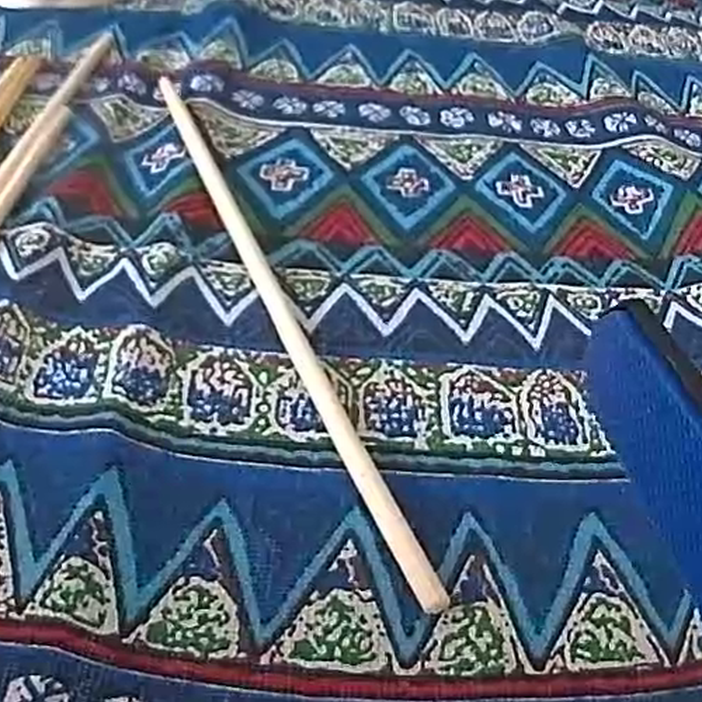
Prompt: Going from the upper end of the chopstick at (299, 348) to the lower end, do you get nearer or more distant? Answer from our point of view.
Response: nearer

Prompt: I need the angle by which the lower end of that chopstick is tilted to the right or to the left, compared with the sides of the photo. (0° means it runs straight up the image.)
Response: to the right by 27°

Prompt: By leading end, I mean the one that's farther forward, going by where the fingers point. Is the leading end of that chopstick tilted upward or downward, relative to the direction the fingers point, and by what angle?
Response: upward by 15°

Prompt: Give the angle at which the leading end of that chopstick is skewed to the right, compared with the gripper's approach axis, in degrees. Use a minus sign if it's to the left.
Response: -18

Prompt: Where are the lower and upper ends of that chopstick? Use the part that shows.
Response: (438, 613) and (163, 77)

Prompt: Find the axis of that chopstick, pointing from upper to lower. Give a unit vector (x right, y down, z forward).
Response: (0.40, 0.71, -0.58)

